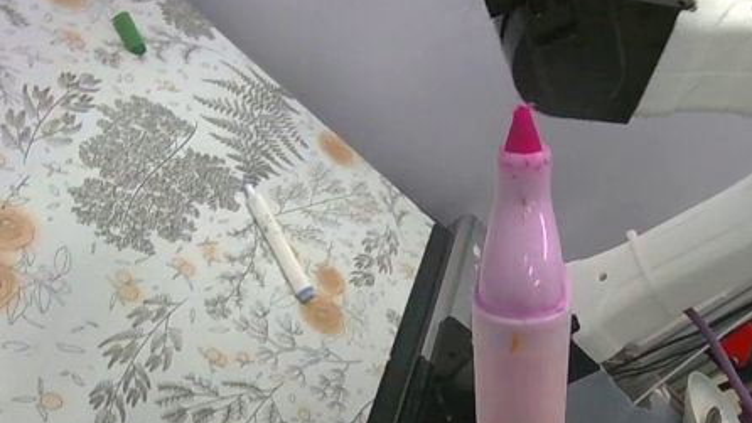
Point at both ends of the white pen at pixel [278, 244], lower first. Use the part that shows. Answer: [309, 301] and [245, 183]
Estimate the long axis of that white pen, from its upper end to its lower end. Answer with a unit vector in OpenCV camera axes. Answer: x=0.44, y=0.80, z=-0.40
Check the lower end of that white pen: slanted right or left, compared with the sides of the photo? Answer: right
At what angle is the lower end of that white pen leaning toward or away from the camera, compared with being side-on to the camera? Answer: 25° toward
